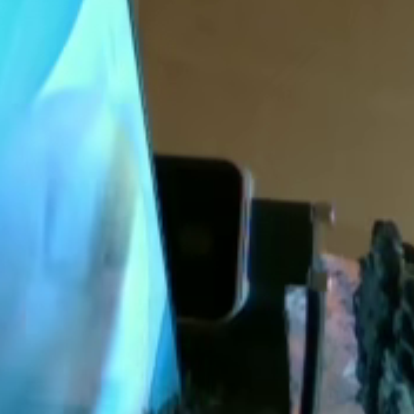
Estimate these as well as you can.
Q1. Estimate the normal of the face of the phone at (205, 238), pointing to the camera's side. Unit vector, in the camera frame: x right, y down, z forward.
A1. [0.02, -0.09, -1.00]

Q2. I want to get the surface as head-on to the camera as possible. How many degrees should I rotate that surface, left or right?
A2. turn it left by 1 deg

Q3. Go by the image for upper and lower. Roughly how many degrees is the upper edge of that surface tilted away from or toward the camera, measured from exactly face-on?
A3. away by 3 deg

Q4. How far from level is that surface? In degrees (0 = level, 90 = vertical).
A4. 76 deg

